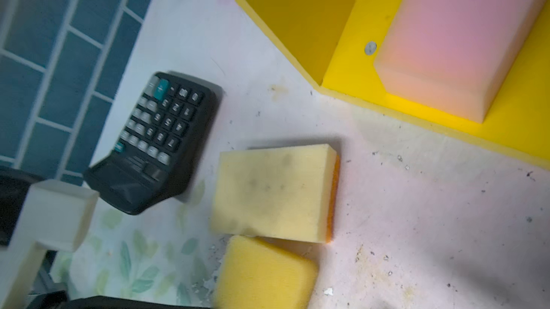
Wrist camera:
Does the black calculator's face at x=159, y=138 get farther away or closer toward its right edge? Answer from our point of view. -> Closer.
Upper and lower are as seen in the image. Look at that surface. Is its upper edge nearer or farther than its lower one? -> Farther.
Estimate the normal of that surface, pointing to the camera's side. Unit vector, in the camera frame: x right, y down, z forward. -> x=-0.60, y=-0.45, z=-0.67
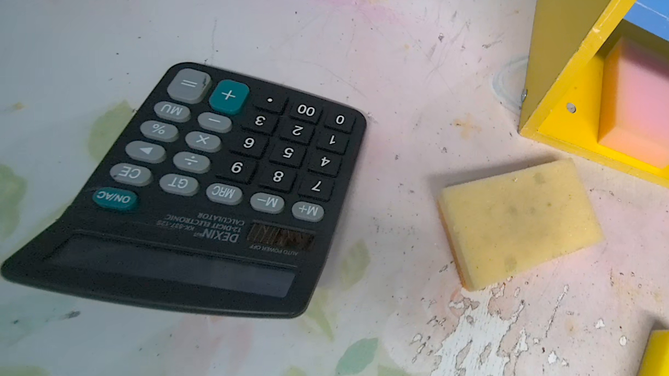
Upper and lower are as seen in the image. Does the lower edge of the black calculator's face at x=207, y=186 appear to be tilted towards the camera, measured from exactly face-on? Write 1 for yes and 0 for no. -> 1
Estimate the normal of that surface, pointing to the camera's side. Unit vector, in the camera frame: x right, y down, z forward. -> x=-0.01, y=-0.49, z=-0.87
